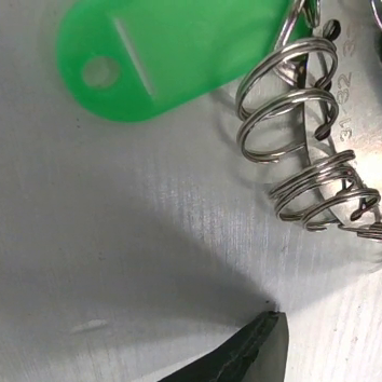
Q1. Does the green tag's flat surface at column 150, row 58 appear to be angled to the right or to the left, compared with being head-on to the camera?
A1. To the right

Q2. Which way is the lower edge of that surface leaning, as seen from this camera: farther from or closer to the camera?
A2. Farther from the camera

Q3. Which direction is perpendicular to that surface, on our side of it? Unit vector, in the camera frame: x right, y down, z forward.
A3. (0.38, 0.49, -0.79)

